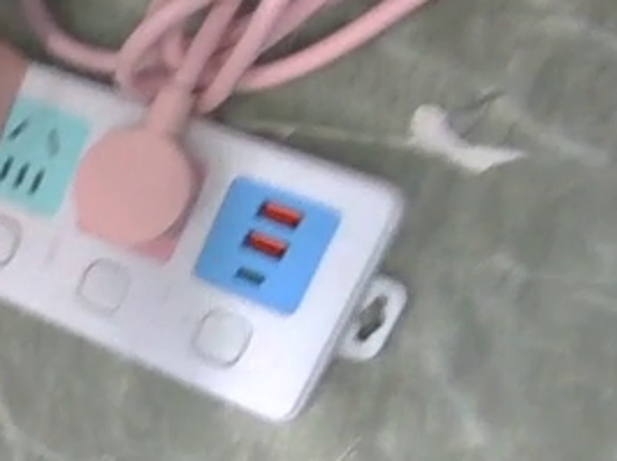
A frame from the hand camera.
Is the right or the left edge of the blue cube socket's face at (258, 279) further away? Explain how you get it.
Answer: Normal (right, down, forward): (-0.14, -0.05, -0.99)
Result: the left edge
